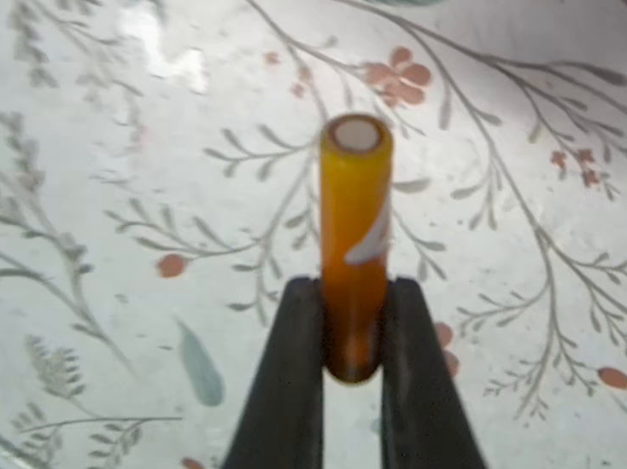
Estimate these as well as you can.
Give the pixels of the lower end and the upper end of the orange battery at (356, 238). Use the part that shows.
(353, 383) and (358, 114)

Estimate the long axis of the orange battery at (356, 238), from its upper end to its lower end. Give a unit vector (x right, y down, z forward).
x=0.02, y=0.70, z=0.71

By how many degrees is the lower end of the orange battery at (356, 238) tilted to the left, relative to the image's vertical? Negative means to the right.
1

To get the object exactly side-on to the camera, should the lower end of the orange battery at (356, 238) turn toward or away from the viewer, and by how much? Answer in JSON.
{"turn": "toward", "degrees": 48}

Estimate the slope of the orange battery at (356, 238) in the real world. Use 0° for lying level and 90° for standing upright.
10°

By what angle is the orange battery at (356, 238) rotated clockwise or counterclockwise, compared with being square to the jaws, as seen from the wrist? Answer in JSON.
{"direction": "CW", "degrees": 1}

